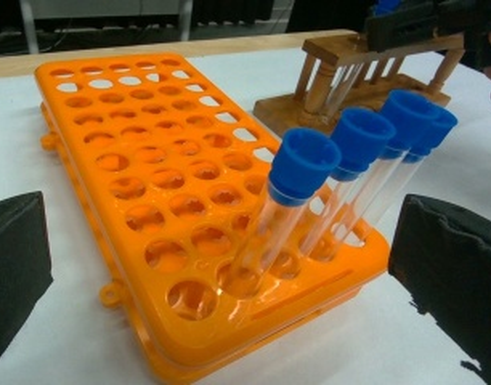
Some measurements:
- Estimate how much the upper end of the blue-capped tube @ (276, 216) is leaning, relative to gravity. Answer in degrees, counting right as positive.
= 2
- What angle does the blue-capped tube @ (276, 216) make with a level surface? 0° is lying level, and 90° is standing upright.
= 83°
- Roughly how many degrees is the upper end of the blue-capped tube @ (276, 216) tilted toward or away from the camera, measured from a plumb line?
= 6° toward
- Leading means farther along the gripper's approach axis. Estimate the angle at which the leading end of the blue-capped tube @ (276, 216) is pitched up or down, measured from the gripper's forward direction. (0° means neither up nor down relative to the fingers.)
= 58° down
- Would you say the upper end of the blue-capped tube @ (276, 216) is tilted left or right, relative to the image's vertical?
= right
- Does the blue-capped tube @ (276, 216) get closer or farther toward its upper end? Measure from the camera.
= closer
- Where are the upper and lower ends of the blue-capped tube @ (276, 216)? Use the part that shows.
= (317, 132) and (235, 297)
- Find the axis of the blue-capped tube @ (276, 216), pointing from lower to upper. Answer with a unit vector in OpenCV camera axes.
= x=0.23, y=-0.64, z=-0.73
